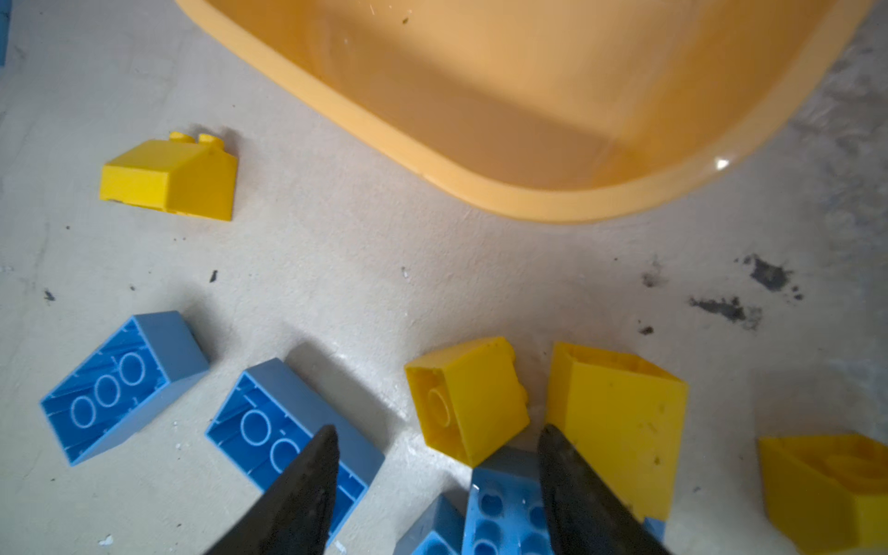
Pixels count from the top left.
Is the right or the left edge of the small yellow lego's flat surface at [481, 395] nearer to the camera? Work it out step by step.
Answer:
Normal (right, down, forward): x=0.49, y=-0.19, z=-0.85
Result: Left.
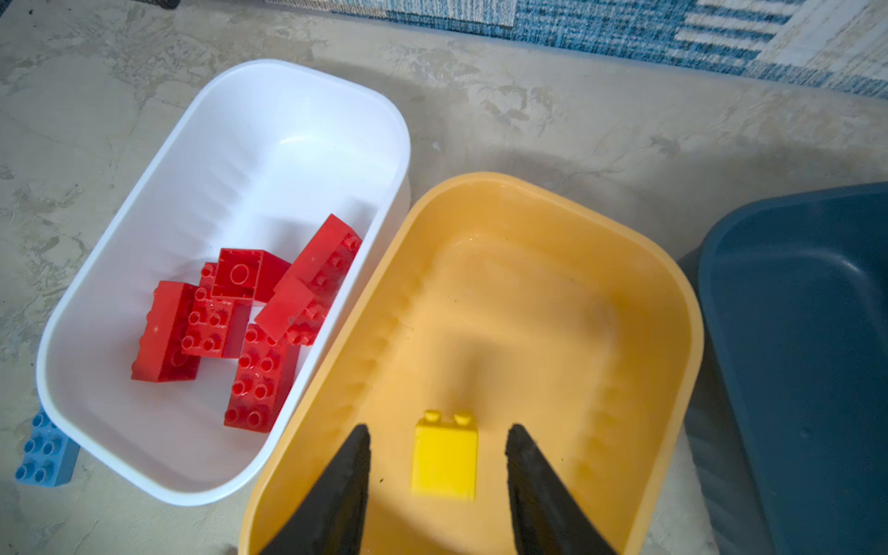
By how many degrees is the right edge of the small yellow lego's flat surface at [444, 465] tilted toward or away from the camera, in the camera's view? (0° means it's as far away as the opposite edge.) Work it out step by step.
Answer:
Normal (right, down, forward): x=-0.06, y=-0.28, z=-0.96
Result: Toward by 4 deg.
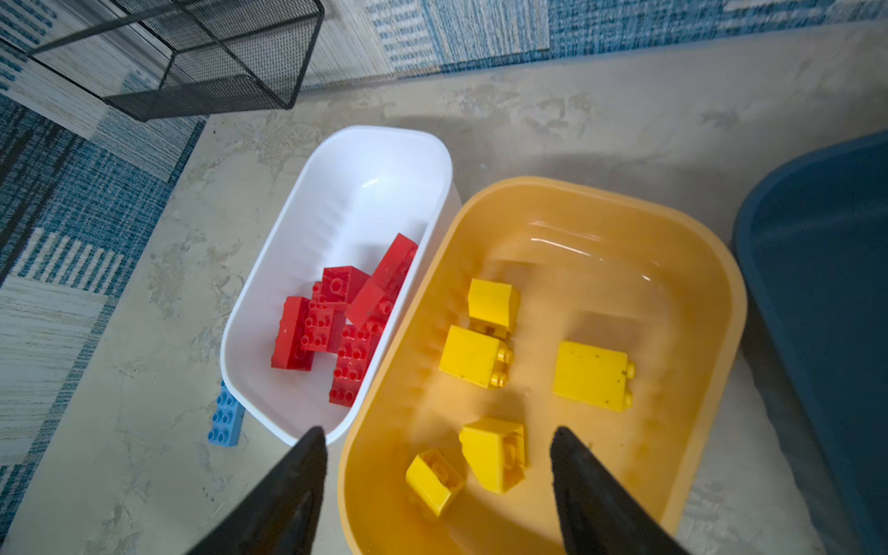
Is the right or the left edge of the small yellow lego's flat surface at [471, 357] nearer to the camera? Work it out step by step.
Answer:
Normal (right, down, forward): x=-0.36, y=-0.29, z=-0.88
Result: Right.
